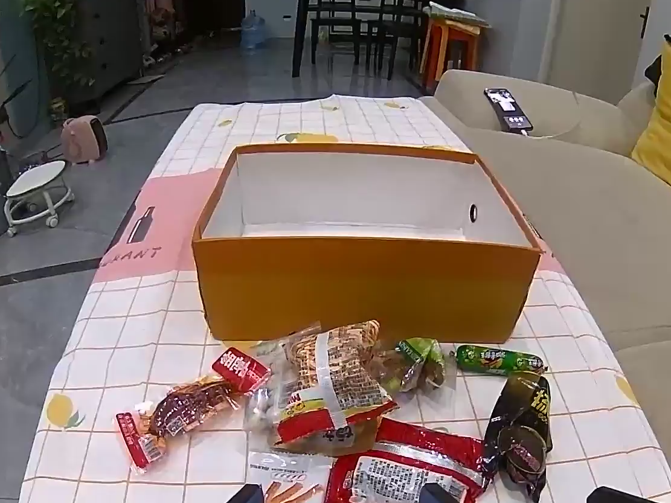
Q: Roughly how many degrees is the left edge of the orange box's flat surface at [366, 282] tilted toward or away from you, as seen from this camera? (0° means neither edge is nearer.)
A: 5 degrees toward.
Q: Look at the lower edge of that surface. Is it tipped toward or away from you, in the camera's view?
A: Away.
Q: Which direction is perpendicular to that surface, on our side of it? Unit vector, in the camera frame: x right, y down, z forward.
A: [0.01, 0.55, -0.83]
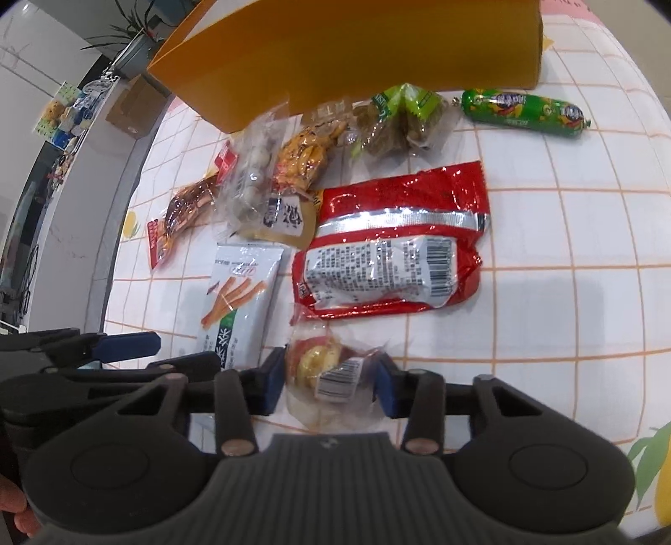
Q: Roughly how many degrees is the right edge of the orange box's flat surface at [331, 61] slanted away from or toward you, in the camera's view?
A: 10 degrees toward.
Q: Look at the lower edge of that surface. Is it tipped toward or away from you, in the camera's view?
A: Away.
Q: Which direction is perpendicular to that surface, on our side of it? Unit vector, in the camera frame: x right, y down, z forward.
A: [-0.13, 0.96, -0.24]
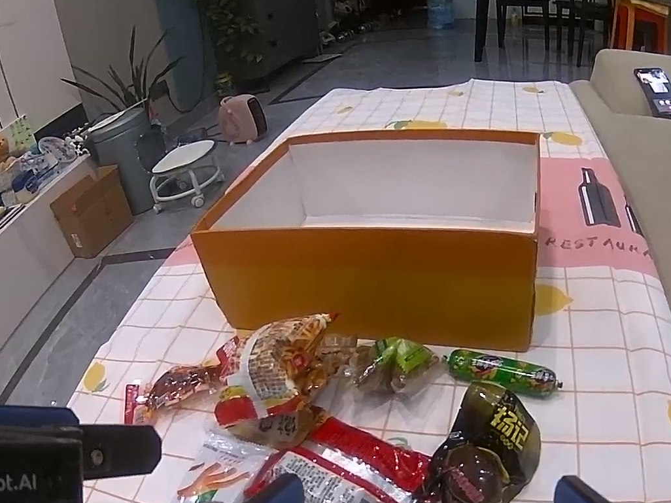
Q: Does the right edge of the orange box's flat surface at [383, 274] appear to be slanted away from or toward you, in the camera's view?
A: Toward.
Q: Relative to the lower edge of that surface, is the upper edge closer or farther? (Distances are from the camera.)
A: Closer.
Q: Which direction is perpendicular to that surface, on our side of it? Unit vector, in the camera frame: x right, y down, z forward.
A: [-0.33, 0.55, -0.76]
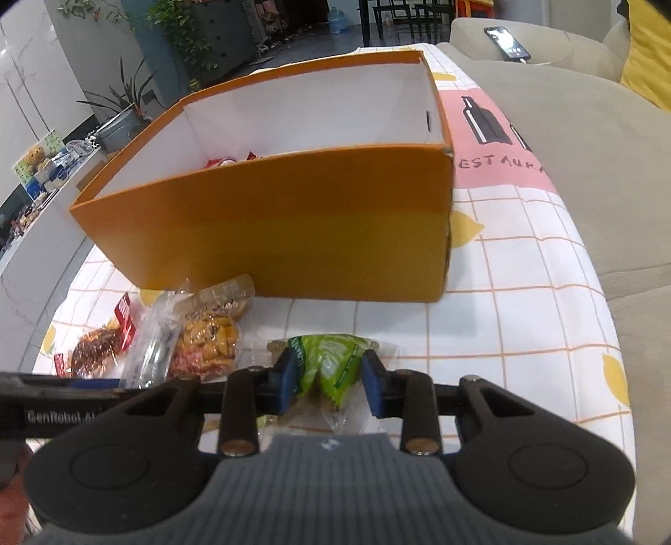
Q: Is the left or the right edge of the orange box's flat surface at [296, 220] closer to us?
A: Right.
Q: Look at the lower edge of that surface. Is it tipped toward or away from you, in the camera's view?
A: Away.
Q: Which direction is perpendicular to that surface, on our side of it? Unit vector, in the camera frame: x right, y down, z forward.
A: [-0.17, 0.78, -0.61]
